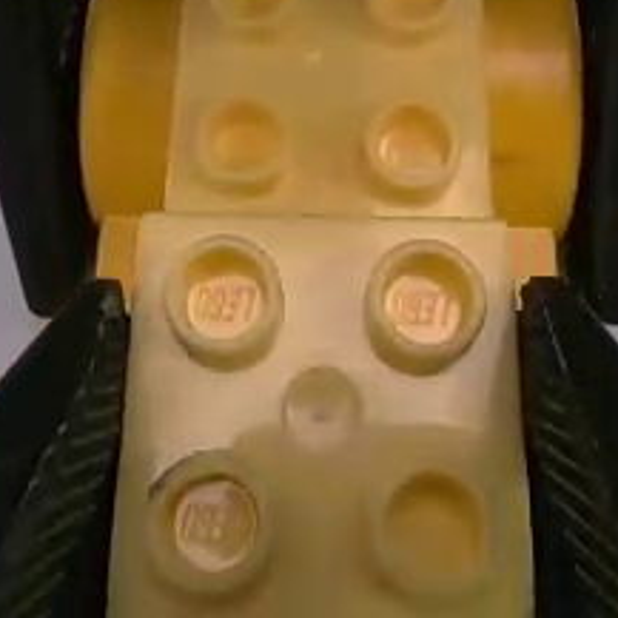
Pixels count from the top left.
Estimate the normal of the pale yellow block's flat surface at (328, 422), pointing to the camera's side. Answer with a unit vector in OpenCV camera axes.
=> (0.01, -0.22, -0.98)
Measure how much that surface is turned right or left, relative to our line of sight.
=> right by 1 degree
